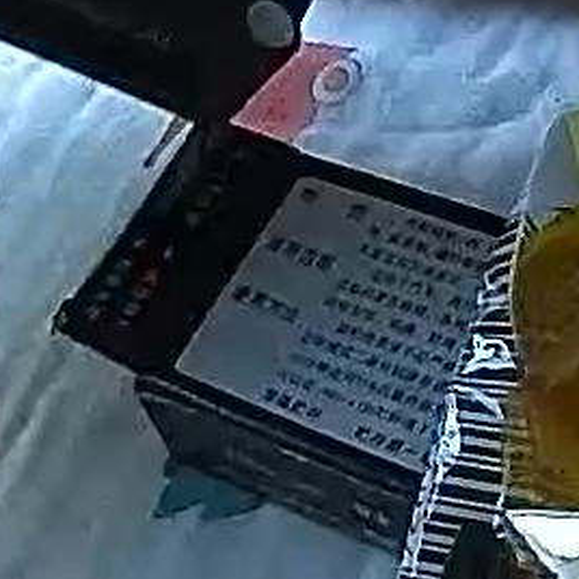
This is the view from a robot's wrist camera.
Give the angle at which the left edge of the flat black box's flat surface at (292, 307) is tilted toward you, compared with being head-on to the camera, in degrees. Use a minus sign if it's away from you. -23
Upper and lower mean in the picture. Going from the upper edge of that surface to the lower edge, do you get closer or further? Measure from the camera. Closer.
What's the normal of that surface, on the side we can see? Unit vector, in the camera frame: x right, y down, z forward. x=-0.32, y=-0.55, z=-0.77
